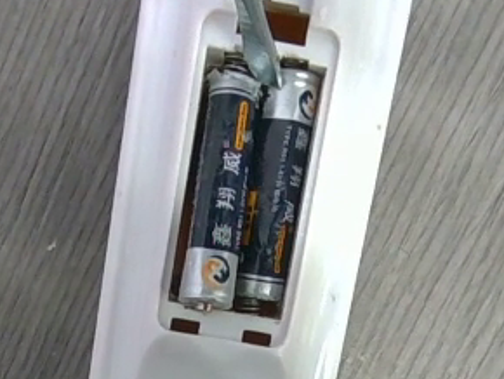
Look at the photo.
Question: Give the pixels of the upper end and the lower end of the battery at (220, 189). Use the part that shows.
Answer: (237, 56) and (205, 310)

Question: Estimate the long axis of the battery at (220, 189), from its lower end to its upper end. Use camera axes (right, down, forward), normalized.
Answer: (0.13, -0.98, 0.15)

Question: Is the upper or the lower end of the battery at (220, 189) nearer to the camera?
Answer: Lower.

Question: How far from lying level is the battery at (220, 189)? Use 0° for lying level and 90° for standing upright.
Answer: 4 degrees.

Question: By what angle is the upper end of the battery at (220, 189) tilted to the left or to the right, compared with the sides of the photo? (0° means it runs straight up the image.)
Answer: Right by 7 degrees.

